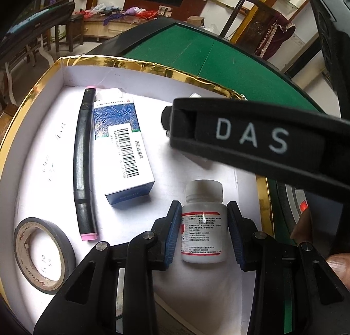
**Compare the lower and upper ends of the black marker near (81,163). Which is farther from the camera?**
Upper.

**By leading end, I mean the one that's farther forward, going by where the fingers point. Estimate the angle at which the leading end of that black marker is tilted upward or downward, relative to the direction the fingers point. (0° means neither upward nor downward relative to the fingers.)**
Up by 61°.

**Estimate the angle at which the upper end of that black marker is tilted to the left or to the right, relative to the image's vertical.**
0°.

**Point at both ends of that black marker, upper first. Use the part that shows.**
(91,86) and (90,240)

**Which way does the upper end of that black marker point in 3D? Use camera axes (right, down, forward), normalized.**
[-0.20, -0.94, 0.28]

